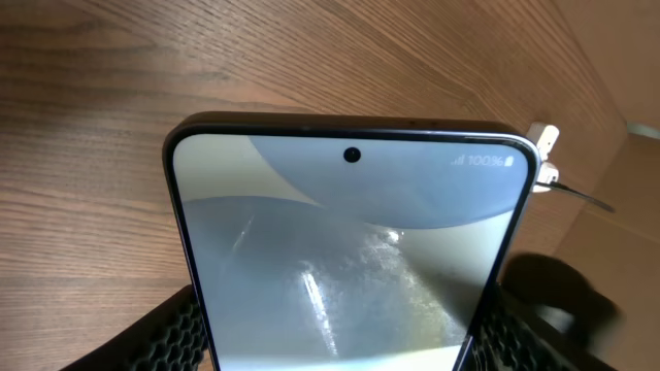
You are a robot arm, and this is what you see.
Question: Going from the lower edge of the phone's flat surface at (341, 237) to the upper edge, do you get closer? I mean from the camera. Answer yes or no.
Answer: yes

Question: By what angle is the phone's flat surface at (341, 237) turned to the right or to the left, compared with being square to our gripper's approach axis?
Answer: 0°

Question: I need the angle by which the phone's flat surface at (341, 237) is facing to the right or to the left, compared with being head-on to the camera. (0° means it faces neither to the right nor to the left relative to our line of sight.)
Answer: 2° to the right

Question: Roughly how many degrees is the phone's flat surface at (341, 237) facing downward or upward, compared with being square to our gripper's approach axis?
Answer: 3° downward

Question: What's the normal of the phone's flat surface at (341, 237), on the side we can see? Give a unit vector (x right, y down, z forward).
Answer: (0.00, 0.48, -0.87)

